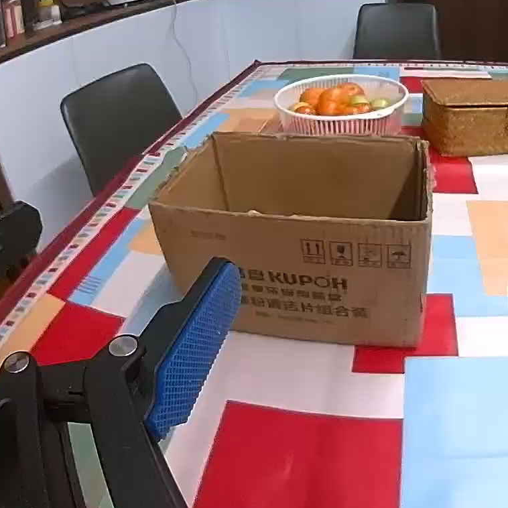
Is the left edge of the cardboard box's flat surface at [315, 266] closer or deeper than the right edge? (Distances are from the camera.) deeper
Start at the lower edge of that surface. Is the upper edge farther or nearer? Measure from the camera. nearer
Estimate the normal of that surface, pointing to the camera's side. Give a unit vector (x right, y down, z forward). x=-0.32, y=0.65, z=-0.69
